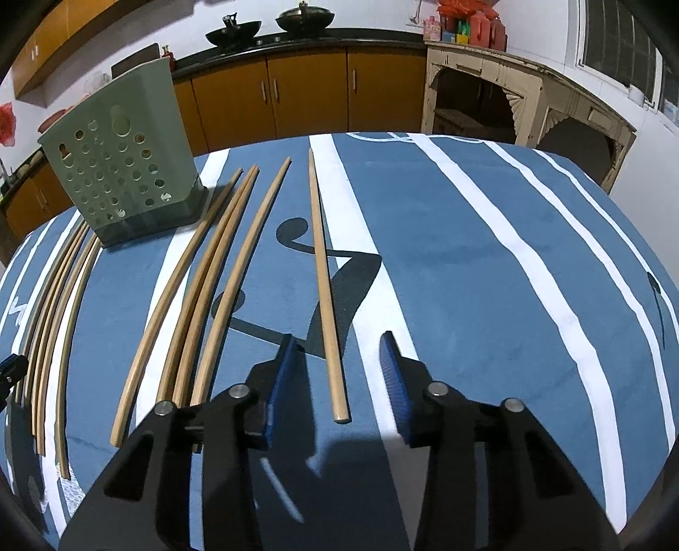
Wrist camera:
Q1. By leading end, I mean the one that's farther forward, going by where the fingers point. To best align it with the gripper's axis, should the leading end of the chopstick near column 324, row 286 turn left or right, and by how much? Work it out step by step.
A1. Ends: upper column 310, row 148; lower column 341, row 423
Axis, lower to upper (right, down, forward): x=-0.12, y=-0.76, z=0.64
Fingers: x=0.00, y=-0.26, z=0.97
Result: Turn it 9 deg right.

